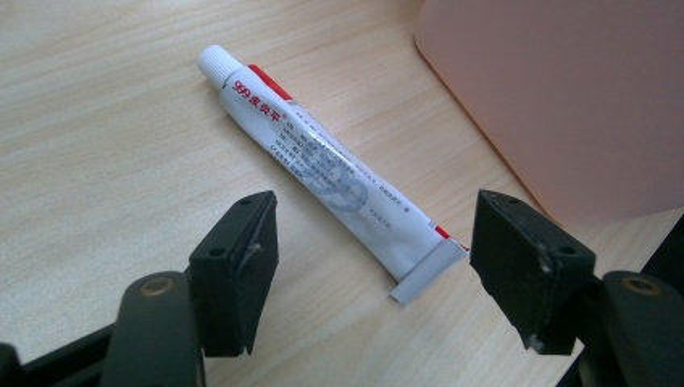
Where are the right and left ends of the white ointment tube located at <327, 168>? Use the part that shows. <446, 275> and <200, 54>
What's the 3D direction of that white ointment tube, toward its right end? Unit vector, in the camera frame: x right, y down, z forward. (0.74, 0.67, -0.05)
